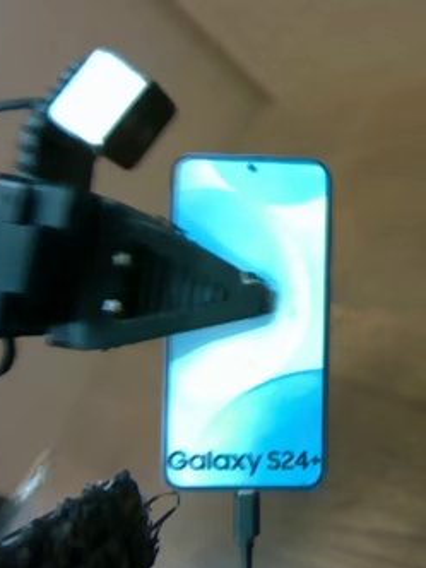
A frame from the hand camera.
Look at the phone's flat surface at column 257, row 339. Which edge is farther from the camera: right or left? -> the left edge
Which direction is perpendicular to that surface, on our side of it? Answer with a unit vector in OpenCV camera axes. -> [-0.30, -0.03, -0.95]
